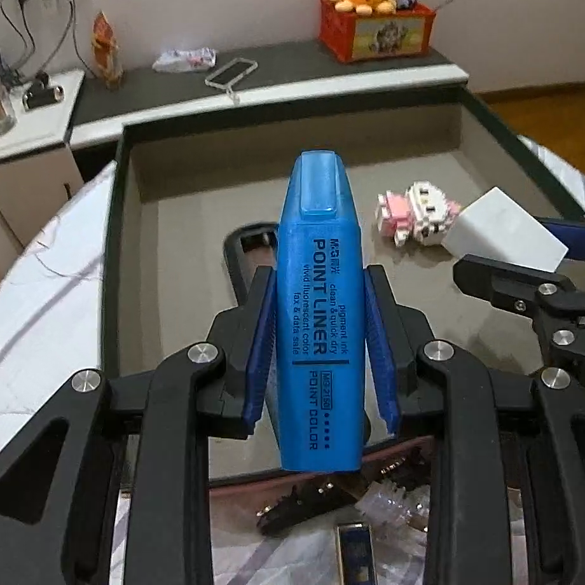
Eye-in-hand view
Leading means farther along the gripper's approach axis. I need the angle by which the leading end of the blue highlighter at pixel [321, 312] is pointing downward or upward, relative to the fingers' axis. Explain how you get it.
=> Ends: upper [318, 150]; lower [323, 472]
Axis, lower to upper (right, down, forward): x=0.01, y=-0.97, z=0.26
Fingers: x=0.04, y=-0.53, z=0.84
Result: up by 43°
